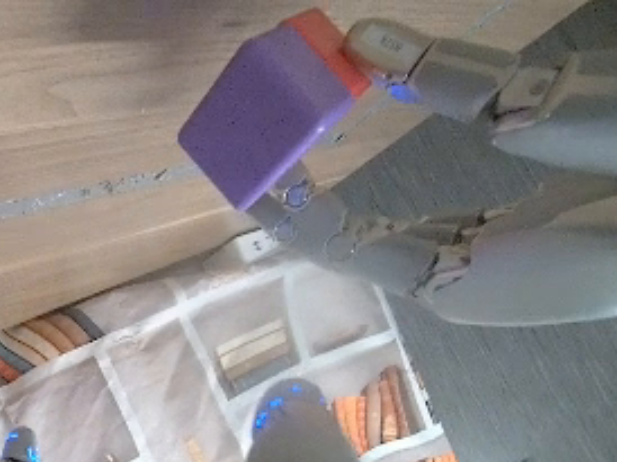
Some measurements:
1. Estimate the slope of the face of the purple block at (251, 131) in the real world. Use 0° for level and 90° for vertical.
70 degrees
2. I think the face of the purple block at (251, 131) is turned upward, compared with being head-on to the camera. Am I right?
No
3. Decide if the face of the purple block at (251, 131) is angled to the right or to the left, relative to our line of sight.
Left
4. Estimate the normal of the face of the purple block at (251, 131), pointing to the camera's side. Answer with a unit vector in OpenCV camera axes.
[-0.11, 0.32, -0.94]
